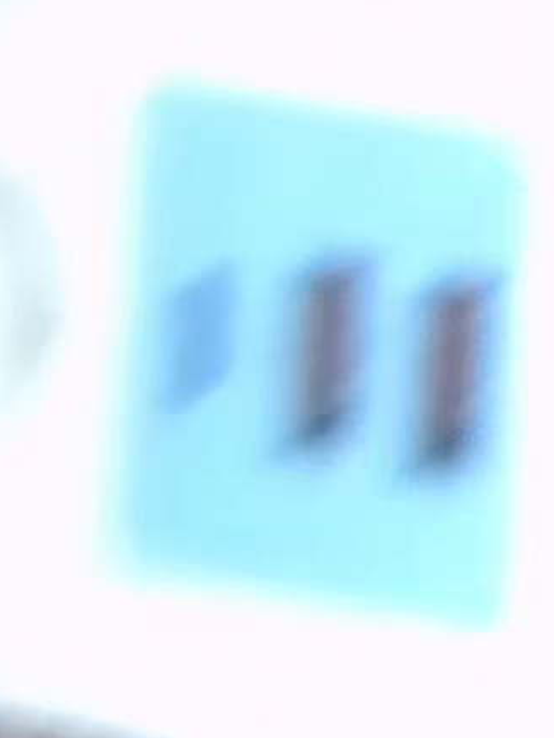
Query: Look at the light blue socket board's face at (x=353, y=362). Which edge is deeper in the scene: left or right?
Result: left
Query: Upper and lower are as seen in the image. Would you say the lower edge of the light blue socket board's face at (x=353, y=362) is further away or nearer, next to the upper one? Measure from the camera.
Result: further away
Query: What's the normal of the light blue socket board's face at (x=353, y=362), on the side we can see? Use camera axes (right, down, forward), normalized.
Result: [-0.81, 0.21, -0.55]
